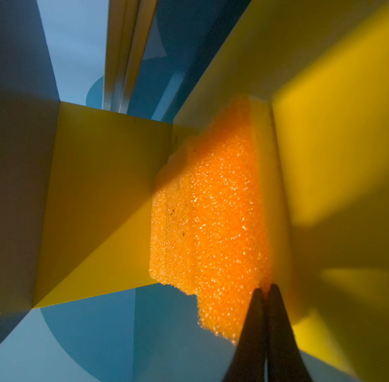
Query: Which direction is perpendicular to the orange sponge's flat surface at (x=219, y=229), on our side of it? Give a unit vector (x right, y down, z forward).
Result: x=-0.94, y=-0.04, z=-0.34
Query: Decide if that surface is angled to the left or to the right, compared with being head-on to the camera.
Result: left
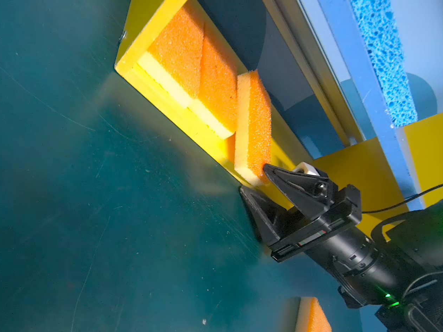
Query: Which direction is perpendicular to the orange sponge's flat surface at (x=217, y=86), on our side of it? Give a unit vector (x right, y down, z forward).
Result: x=0.84, y=-0.32, z=-0.44
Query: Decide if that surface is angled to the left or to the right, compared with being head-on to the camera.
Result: right
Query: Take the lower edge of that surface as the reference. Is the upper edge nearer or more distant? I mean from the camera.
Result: more distant
